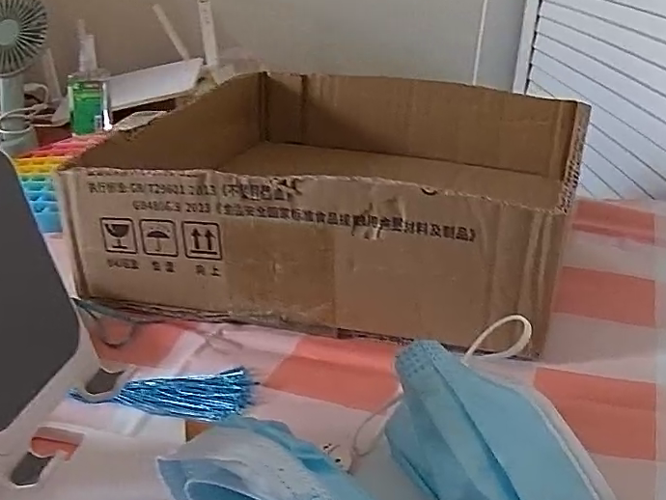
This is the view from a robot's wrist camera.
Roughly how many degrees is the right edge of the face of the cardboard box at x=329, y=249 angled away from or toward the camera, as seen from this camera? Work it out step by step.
Normal (right, down, forward): (-0.31, 0.42, -0.85)
Result: toward by 20°
